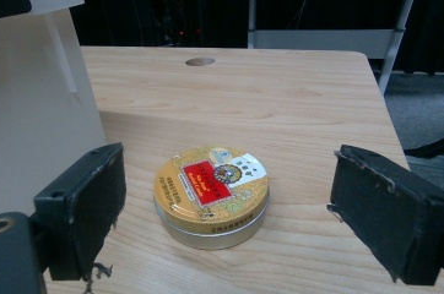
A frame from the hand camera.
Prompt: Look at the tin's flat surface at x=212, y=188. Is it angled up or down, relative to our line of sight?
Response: Up.

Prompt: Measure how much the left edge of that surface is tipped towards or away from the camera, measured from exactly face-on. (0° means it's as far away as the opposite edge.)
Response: 4° away from the camera.

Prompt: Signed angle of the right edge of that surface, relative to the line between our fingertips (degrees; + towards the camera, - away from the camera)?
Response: 4

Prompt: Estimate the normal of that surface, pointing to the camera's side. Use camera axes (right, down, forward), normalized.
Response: [-0.03, -0.82, -0.58]

